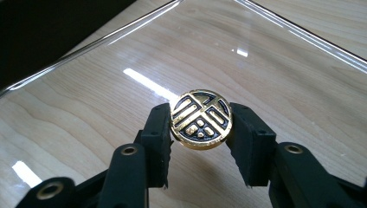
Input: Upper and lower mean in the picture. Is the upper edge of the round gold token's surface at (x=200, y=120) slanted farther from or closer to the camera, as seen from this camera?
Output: farther
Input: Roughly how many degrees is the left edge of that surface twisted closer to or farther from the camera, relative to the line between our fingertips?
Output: 7° farther
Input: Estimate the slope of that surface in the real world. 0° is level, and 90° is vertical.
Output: 4°
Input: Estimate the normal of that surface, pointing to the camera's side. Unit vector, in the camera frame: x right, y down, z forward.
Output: [-0.11, -0.50, -0.86]
